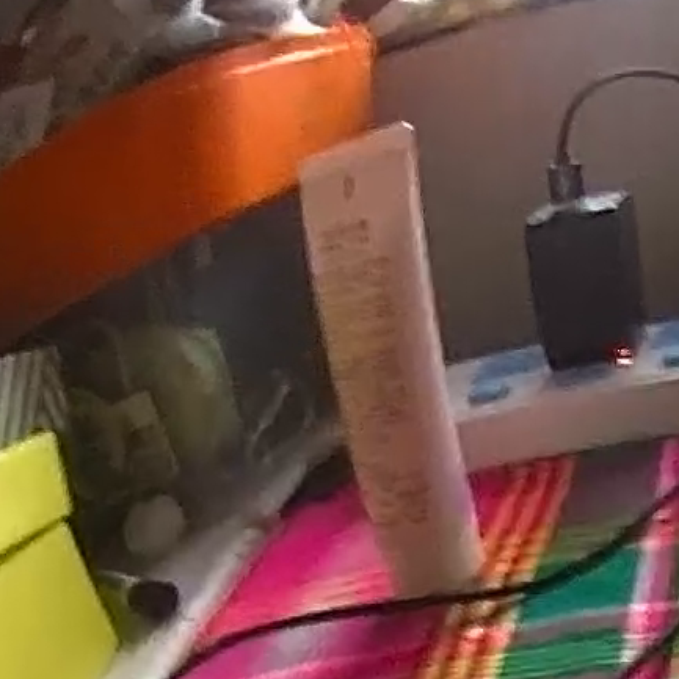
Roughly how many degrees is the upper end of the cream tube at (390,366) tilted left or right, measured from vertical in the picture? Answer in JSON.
{"direction": "left", "degrees": 9}
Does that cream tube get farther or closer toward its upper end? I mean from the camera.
Closer
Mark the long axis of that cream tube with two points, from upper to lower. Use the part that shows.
(366,132) and (439,598)
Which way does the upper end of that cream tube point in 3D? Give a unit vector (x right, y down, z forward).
x=-0.24, y=-0.96, z=-0.15
